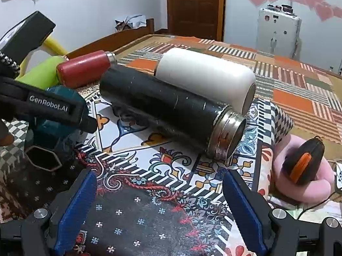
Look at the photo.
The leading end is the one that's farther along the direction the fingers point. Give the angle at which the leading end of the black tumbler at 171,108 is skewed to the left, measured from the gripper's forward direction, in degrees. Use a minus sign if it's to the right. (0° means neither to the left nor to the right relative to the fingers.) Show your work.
Ends: left 101,76; right 239,140
Axis, right to left (right, down, forward): [-0.78, -0.41, 0.48]
Fingers: [-0.06, -0.28, 0.96]
Result: 50
